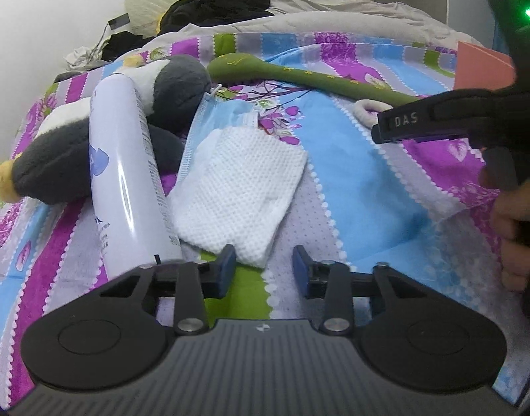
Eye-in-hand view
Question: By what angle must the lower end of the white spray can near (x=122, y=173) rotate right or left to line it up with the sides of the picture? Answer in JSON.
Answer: {"turn": "left", "degrees": 10}

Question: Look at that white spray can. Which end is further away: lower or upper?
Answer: The upper end

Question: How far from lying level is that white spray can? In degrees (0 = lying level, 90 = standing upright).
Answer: 22 degrees

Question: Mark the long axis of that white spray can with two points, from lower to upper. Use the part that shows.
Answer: (x=146, y=269) and (x=112, y=74)

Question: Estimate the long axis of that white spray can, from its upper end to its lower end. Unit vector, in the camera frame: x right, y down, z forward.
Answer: (0.43, 0.85, -0.30)

